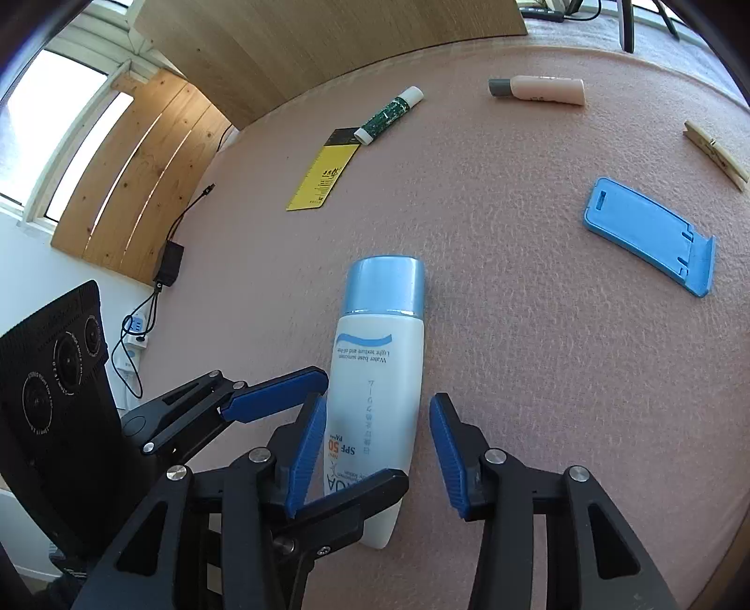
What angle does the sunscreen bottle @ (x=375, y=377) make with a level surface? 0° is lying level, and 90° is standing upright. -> 3 deg
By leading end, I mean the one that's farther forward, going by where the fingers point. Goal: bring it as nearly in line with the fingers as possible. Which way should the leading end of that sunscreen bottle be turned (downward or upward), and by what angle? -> turn it down by 66 deg
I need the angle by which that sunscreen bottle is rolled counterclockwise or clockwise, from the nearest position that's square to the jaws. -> CW by 6 deg
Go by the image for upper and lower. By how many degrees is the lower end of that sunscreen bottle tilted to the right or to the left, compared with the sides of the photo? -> left by 6 deg
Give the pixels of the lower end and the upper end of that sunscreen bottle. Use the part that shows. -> (x=361, y=499) and (x=387, y=254)
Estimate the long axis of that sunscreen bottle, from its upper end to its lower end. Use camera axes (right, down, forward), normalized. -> (-0.11, 0.97, -0.23)
